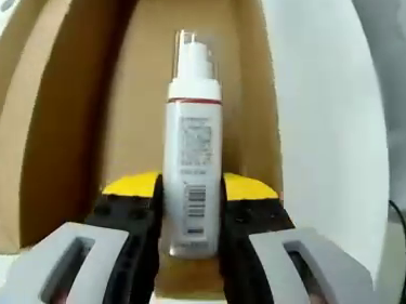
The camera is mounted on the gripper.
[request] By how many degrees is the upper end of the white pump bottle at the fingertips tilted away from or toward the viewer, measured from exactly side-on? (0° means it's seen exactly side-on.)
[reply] away by 4 degrees
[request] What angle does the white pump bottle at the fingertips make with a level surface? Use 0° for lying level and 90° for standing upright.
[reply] 5 degrees
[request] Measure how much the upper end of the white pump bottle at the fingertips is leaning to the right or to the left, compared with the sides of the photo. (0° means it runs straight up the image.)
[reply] right by 1 degree
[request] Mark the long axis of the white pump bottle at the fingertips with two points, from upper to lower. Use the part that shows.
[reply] (195, 33) and (192, 260)
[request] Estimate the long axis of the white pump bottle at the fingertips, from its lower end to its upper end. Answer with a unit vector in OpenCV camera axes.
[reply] x=0.01, y=-1.00, z=0.04
